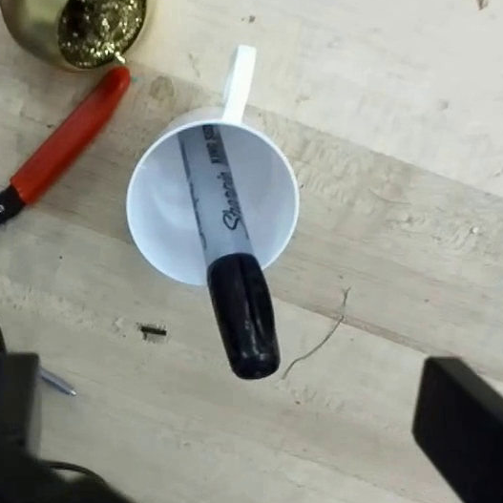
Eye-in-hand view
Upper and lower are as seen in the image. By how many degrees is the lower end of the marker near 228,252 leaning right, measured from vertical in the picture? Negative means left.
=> 13
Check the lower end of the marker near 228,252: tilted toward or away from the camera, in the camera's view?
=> Toward
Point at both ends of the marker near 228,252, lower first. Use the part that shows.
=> 258,378 and 198,125
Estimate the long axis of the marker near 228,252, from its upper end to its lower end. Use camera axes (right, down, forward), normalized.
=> (0.21, 0.78, -0.59)
